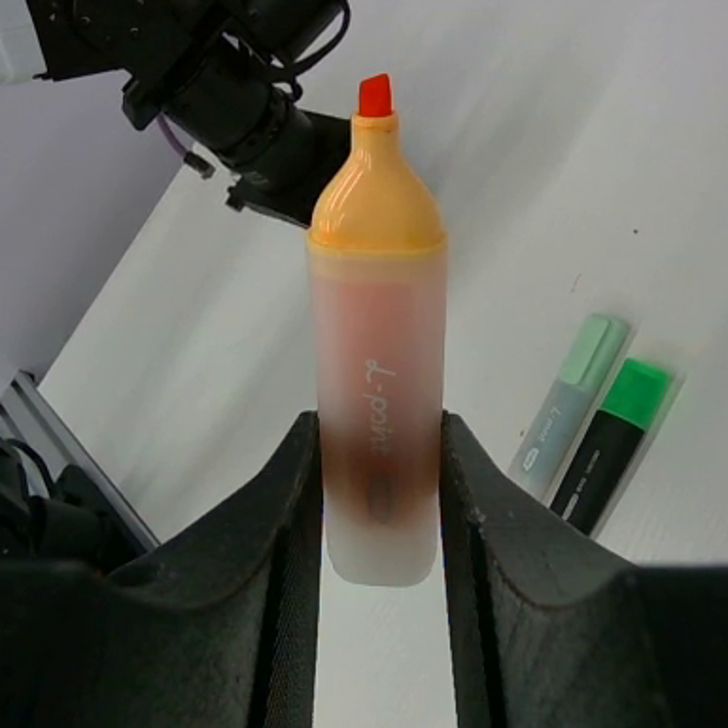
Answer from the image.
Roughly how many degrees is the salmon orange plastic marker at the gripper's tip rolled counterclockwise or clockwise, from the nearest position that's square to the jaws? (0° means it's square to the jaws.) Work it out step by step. Ends: upper (380, 76); lower (376, 585)
Axis, lower to upper (right, down, forward): (0.00, -0.90, -0.45)
Fingers: (0.02, -0.79, 0.61)
Result: 1 degree CW
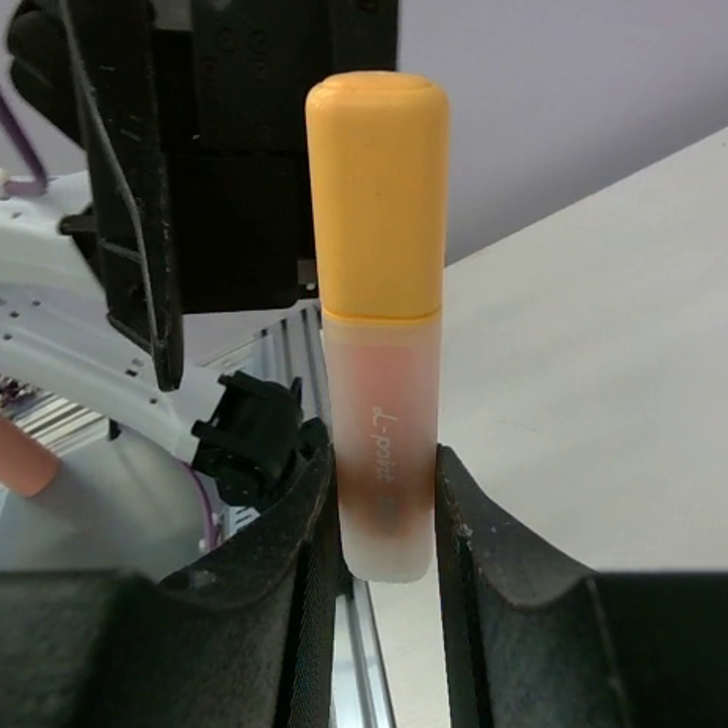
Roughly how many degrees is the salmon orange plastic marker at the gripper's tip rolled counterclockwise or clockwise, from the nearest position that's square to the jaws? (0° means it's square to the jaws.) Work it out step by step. Ends: upper (381, 72); lower (381, 581)
Axis, lower to upper (right, down, forward): (-0.01, -0.88, -0.48)
Fingers: (0.03, -0.75, 0.67)
Result: 1 degree CW
